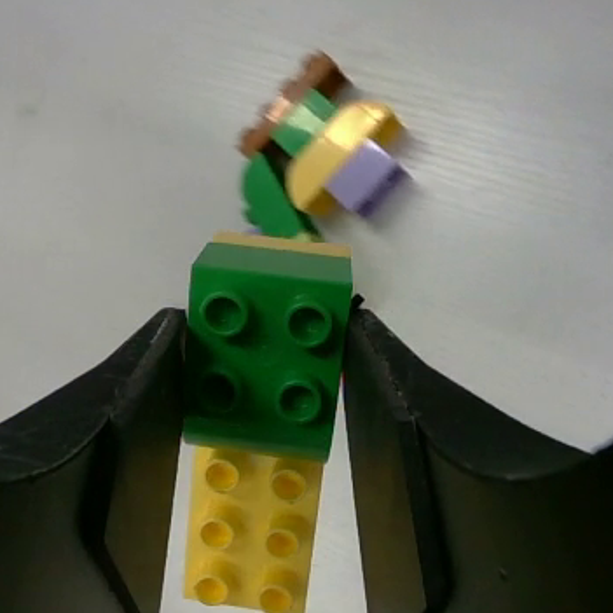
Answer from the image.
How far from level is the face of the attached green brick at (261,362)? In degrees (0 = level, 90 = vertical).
30 degrees
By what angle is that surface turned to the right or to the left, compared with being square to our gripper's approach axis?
3 degrees left
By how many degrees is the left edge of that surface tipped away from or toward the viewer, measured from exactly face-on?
4 degrees away
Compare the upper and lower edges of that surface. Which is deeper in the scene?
Lower
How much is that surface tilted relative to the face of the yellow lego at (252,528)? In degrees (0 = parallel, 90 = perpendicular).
7 degrees
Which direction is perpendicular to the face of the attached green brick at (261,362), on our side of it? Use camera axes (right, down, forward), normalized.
[0.00, 0.41, -0.91]
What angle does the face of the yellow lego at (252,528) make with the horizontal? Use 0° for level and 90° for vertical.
30 degrees
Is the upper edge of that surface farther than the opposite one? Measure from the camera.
No
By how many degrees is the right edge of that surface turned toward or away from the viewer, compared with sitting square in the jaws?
2 degrees away
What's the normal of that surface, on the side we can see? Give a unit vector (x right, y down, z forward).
[0.08, 0.34, -0.94]
